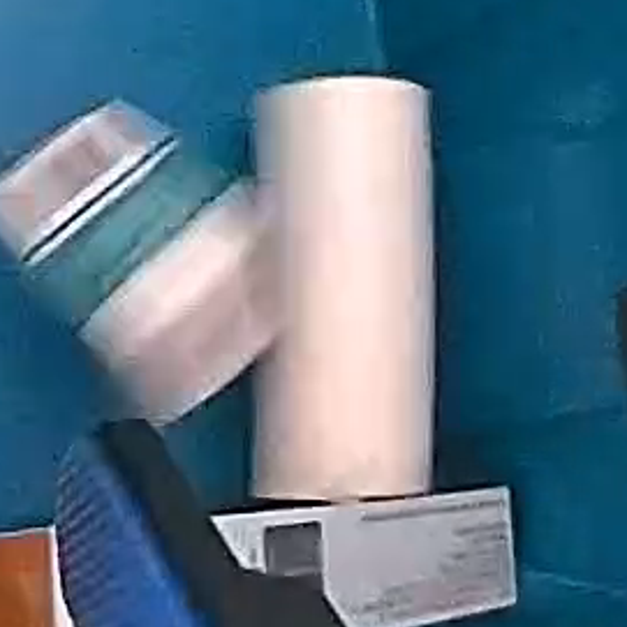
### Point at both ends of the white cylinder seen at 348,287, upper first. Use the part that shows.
337,76 and 349,497

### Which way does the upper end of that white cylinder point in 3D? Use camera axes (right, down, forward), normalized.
x=-0.04, y=-1.00, z=0.01

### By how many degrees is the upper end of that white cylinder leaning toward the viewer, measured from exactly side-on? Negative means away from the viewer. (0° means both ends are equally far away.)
-1

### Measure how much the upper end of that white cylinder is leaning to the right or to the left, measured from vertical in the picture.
2 deg to the left.

